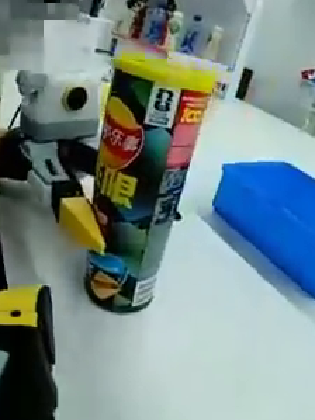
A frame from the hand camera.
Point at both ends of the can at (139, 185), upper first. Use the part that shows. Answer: (164, 59) and (122, 312)
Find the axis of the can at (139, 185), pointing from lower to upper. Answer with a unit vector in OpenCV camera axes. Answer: x=0.17, y=-0.82, z=-0.54
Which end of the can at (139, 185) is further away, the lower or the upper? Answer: the lower end
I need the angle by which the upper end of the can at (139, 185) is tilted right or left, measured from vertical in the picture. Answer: 9° right
